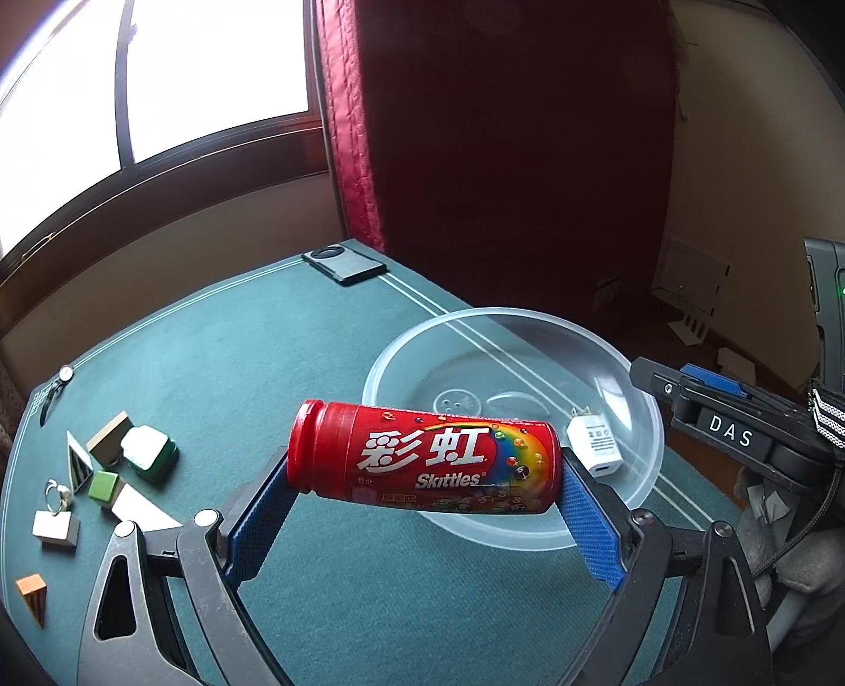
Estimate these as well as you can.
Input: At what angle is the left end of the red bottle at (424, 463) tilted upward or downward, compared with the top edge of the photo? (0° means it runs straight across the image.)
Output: 6° up
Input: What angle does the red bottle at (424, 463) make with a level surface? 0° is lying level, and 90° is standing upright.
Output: 7°
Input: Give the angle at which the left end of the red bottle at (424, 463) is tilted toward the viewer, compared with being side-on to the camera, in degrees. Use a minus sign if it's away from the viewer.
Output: 4
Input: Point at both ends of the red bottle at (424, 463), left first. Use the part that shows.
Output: (289, 442) and (561, 471)
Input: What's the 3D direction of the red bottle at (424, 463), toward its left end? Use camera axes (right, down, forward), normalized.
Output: x=-0.99, y=-0.12, z=-0.01
